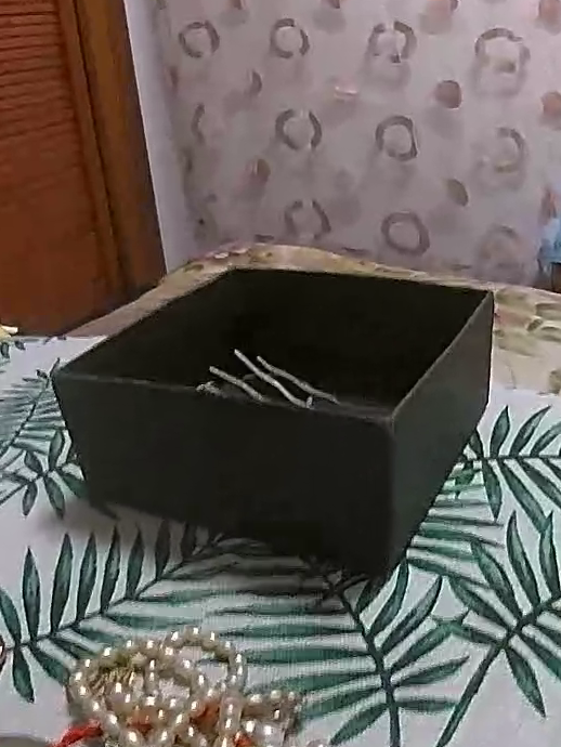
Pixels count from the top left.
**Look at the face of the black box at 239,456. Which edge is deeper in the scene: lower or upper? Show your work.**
Normal (right, down, forward): x=-0.47, y=0.42, z=-0.77
Result: Lower.

